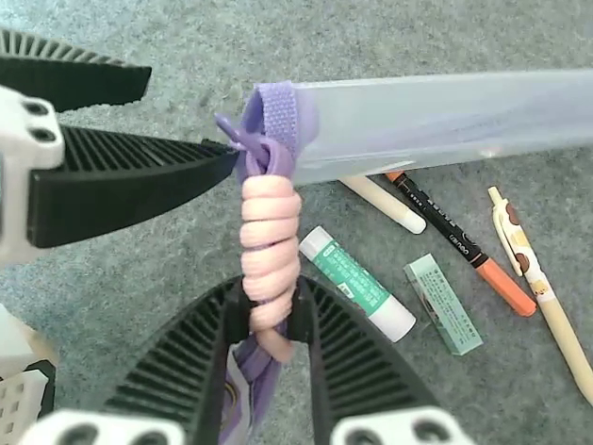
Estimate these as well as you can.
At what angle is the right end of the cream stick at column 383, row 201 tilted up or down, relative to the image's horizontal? Down by 35 degrees
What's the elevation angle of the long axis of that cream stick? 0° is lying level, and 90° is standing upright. 2 degrees
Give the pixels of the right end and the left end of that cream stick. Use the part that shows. column 424, row 230 and column 343, row 173
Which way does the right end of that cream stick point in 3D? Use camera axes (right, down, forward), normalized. [0.78, 0.59, -0.20]
